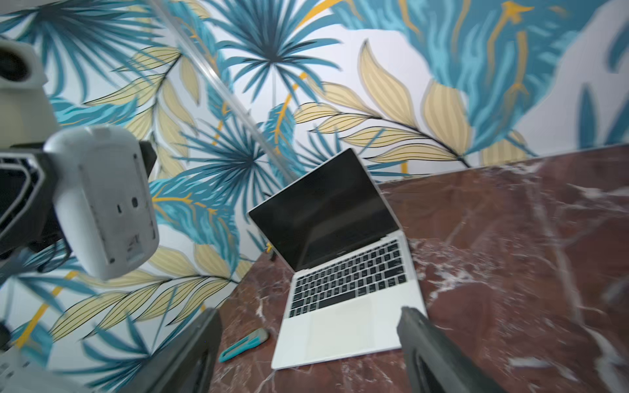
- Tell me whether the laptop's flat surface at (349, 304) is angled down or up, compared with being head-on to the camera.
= Up.
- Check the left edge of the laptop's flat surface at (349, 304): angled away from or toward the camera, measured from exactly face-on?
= Away from the camera.
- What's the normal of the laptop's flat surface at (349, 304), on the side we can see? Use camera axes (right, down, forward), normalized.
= [-0.58, -0.73, -0.36]
